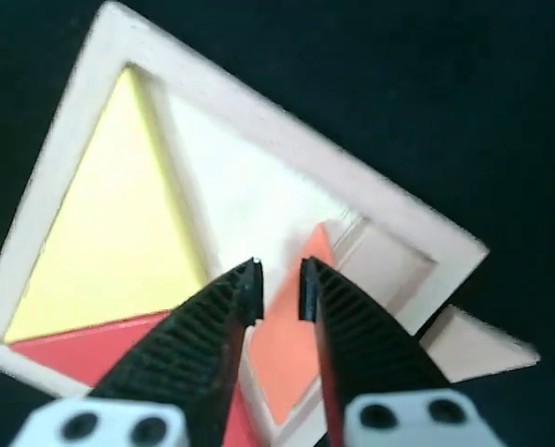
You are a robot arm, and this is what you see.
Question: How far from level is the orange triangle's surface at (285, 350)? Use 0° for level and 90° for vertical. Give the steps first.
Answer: Normal (right, down, forward): [-0.10, 0.35, -0.93]
Up: [-0.01, 0.36, -0.93]
Result: 5 degrees

